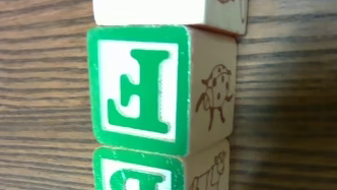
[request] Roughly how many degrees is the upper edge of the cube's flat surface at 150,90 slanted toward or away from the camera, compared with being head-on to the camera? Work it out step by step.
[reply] Normal (right, down, forward): [-0.51, 0.08, -0.86]
Result: 5 degrees toward.
